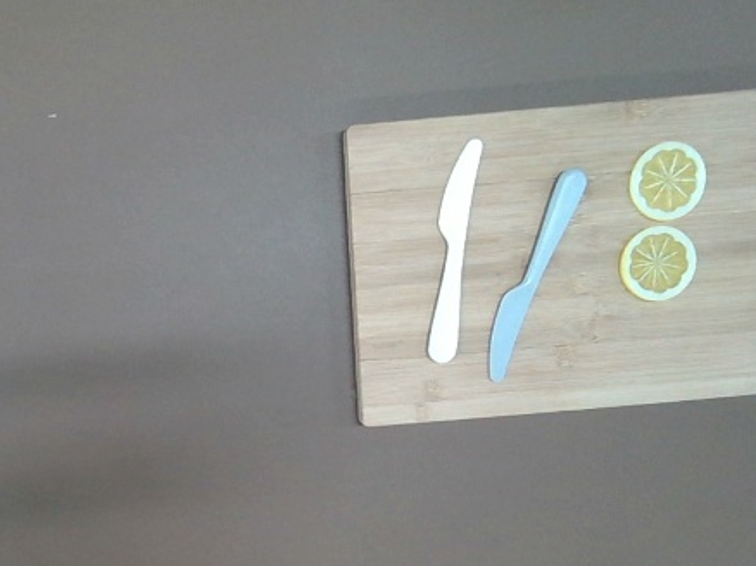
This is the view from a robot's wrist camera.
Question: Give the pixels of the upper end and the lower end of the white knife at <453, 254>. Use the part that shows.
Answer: <465, 138> and <441, 363>

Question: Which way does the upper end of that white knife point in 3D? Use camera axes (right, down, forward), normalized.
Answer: [0.07, -1.00, 0.01]

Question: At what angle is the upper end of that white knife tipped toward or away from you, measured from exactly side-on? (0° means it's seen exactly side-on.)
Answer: away by 3°

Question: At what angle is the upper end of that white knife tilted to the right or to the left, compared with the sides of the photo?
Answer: right by 6°

